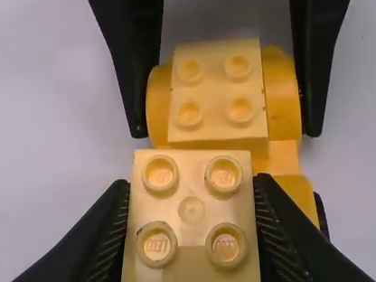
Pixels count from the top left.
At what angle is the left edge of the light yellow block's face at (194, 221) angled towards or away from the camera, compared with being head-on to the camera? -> 0°
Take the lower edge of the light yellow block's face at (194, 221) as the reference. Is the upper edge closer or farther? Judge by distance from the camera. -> farther
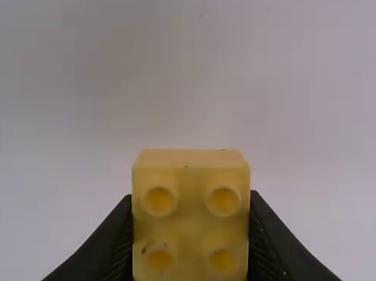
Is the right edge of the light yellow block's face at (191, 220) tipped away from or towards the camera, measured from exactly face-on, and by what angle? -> 3° away
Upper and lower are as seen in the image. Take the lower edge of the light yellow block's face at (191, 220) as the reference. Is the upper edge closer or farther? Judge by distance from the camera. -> closer
